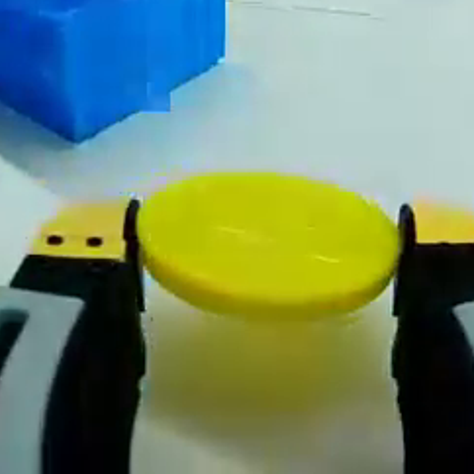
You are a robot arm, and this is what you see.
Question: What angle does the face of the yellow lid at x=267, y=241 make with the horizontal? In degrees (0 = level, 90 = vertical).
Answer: 7 degrees

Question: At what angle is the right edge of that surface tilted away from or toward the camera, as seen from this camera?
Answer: away from the camera by 5 degrees

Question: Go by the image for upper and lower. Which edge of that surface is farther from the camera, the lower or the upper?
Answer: the upper edge

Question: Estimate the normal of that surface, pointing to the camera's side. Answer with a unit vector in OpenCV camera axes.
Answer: [0.03, -0.78, -0.63]

